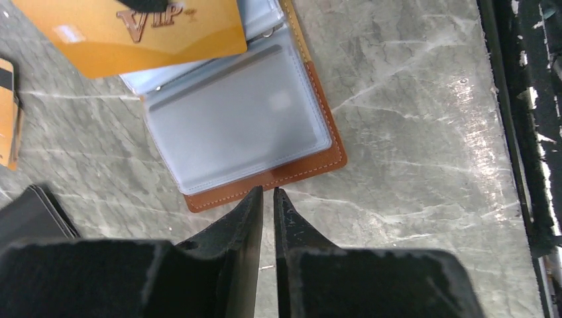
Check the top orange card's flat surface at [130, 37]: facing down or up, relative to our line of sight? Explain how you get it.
Normal (right, down, forward): [0.08, 0.79, -0.61]
Result: Down.
